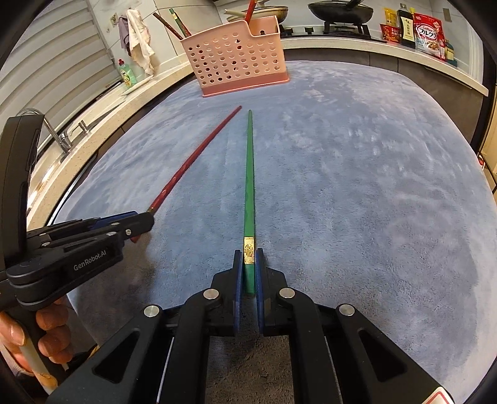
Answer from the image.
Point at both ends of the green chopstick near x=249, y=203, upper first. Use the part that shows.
x=250, y=110 and x=249, y=296

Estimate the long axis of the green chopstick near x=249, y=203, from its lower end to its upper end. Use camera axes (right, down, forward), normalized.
(0.01, -0.78, 0.62)

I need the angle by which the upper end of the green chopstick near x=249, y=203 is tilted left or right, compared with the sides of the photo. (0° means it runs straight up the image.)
0 degrees.

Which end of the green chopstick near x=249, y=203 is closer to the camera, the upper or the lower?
The lower end.

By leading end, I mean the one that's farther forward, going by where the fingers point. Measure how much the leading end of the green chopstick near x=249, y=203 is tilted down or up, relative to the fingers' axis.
Up by 39 degrees.

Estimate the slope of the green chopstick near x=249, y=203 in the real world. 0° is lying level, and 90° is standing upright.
1 degree.

